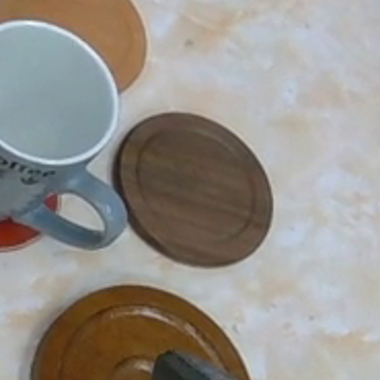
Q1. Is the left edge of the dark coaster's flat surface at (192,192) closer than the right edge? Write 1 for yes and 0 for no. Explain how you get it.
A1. Normal (right, down, forward): x=0.48, y=-0.43, z=-0.76
Result: 1

